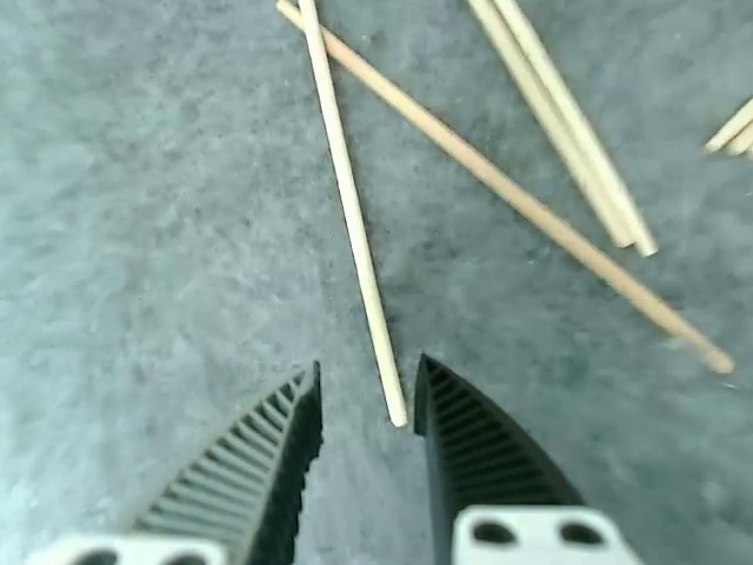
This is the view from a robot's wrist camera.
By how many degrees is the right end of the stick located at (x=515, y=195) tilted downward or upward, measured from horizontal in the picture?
39° down

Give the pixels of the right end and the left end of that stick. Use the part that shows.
(x=731, y=371) and (x=318, y=35)

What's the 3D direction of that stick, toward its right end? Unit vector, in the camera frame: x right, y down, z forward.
(0.76, 0.65, -0.09)

